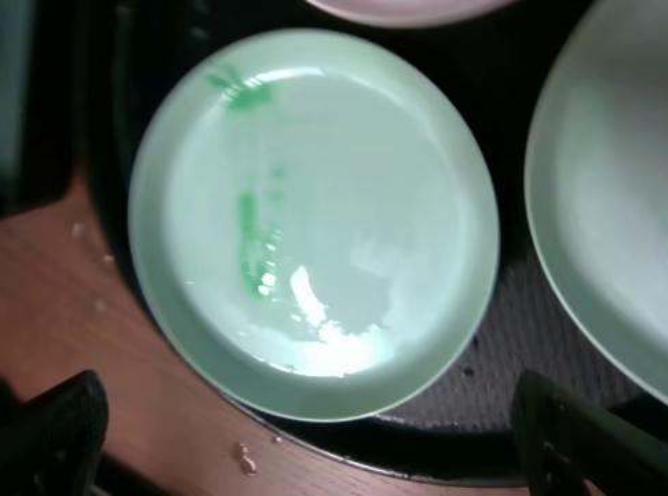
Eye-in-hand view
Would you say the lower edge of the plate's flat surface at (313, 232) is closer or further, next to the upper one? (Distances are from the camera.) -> further
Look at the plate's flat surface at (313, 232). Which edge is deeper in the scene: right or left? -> the left edge
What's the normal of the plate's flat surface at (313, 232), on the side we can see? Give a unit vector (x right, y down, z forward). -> [-0.31, 0.16, -0.94]
